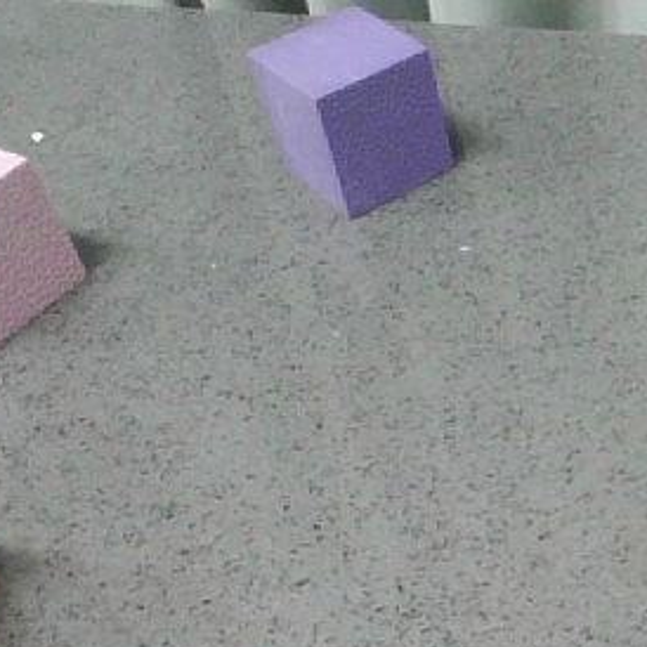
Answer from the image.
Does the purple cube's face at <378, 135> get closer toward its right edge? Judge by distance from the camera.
no
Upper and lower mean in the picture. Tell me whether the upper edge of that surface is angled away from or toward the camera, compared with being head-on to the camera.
toward the camera
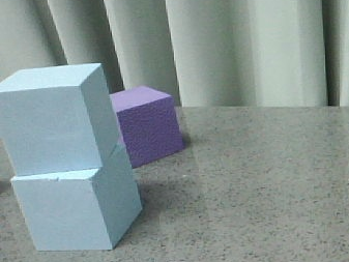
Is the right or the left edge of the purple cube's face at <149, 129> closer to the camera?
the left edge
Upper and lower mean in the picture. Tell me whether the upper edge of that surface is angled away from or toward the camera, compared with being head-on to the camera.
toward the camera
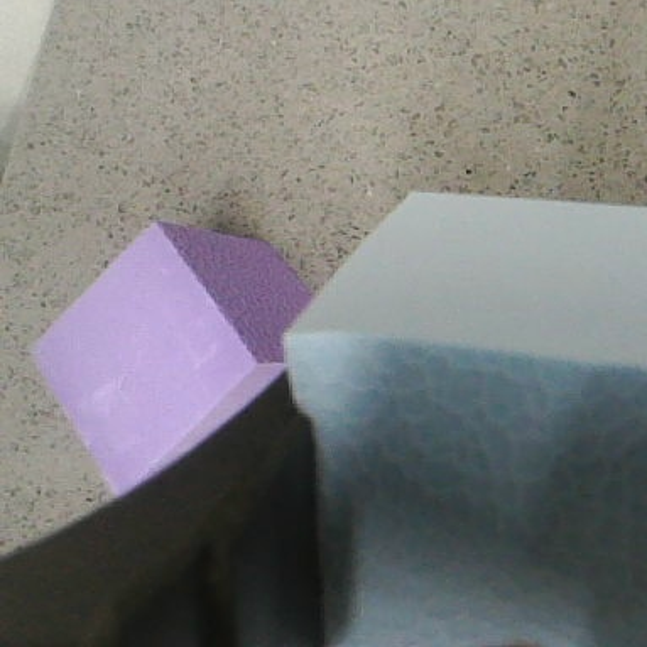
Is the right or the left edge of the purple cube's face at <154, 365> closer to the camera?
the right edge
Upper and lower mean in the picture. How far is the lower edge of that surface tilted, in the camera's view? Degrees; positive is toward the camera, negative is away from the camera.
2
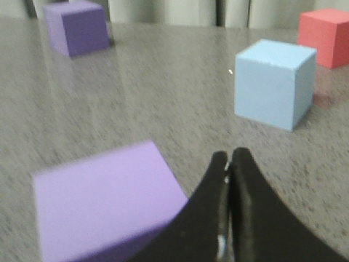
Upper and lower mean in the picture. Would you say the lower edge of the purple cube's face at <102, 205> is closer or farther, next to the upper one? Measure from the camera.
closer
